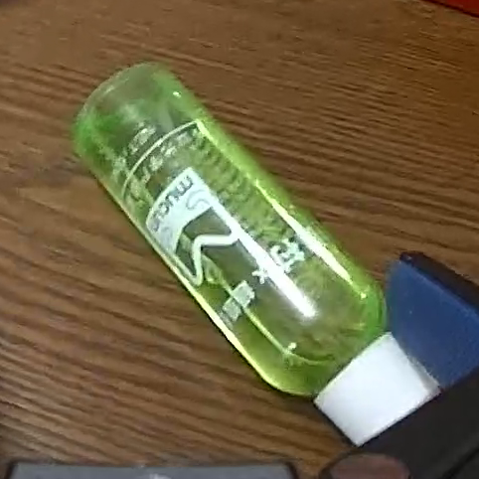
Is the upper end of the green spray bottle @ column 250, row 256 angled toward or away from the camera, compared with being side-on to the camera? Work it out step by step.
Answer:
Ends: upper column 101, row 85; lower column 400, row 424
Axis, lower to upper (right, down, forward): x=-0.64, y=-0.72, z=0.27
Result: Away.
